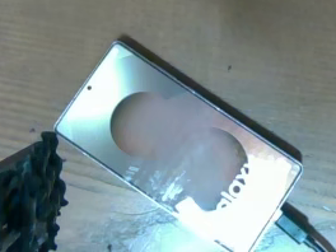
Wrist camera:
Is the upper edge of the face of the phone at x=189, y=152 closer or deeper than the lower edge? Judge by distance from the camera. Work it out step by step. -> Normal (right, down, forward): x=-0.22, y=0.14, z=-0.97
Result: Closer.
